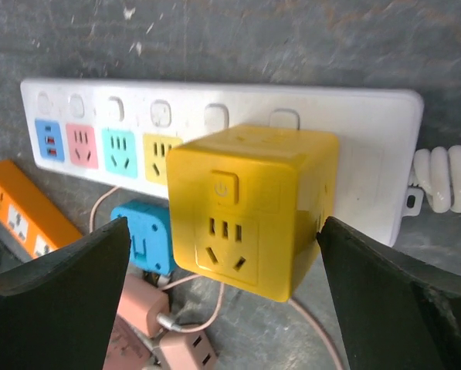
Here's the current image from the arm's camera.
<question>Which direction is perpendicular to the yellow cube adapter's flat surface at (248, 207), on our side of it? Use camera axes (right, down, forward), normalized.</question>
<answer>x=-0.47, y=0.24, z=-0.85</answer>
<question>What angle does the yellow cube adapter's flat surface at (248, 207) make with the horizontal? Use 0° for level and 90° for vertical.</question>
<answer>3°</answer>
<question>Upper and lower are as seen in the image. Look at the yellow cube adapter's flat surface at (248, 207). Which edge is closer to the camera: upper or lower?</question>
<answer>the upper edge</answer>
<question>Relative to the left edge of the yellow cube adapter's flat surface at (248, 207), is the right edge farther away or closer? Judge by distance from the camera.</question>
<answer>closer</answer>
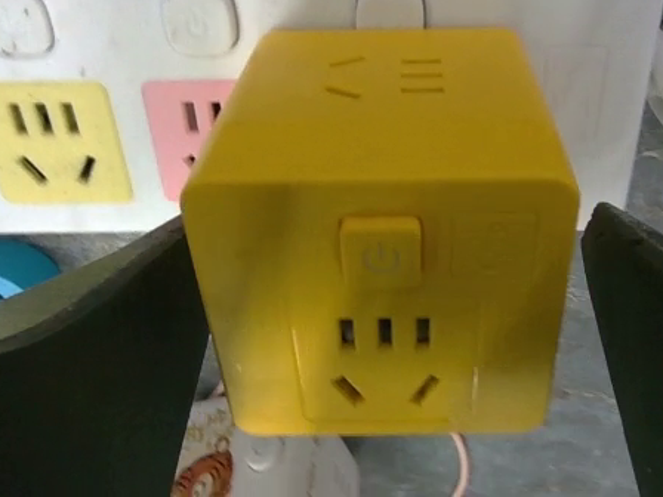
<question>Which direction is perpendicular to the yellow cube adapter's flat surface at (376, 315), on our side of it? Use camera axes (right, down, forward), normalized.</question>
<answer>x=-0.09, y=0.60, z=-0.79</answer>
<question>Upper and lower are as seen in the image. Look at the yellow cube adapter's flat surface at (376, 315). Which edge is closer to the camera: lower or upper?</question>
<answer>the upper edge</answer>
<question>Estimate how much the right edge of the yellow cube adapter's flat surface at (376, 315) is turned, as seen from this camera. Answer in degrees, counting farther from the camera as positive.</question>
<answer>-2</answer>
